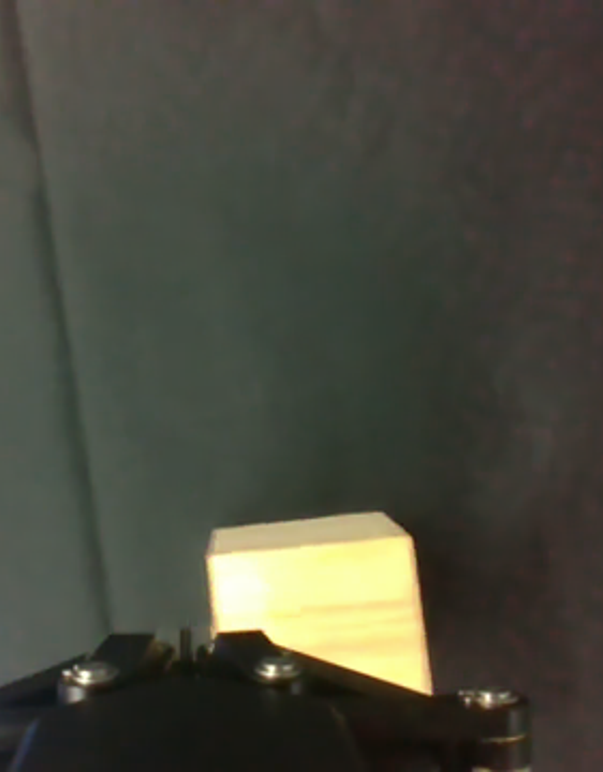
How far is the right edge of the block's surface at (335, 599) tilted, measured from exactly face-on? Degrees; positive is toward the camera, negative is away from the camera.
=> -4
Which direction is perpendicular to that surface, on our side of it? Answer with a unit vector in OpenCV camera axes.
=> [0.04, -0.04, -1.00]
